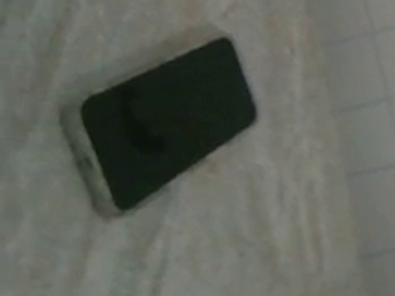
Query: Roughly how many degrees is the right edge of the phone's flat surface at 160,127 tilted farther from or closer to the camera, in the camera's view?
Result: farther by 48°
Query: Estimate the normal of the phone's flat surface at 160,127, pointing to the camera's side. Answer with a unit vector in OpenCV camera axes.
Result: x=0.75, y=-0.18, z=-0.63
